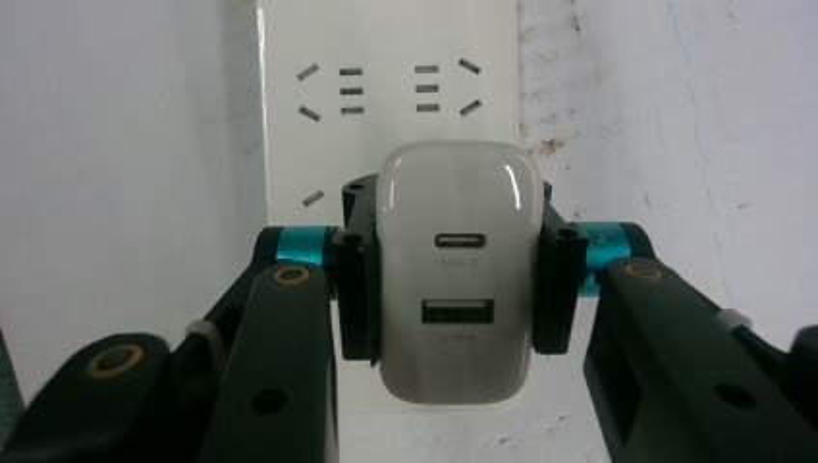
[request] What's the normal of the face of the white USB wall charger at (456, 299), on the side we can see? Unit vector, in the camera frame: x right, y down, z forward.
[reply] (-0.02, 0.17, -0.98)
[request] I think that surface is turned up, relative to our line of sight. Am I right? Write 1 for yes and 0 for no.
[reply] 0
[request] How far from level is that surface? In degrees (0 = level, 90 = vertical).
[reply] 6°
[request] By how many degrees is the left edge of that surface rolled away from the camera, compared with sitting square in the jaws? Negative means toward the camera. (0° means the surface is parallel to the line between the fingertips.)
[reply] 1
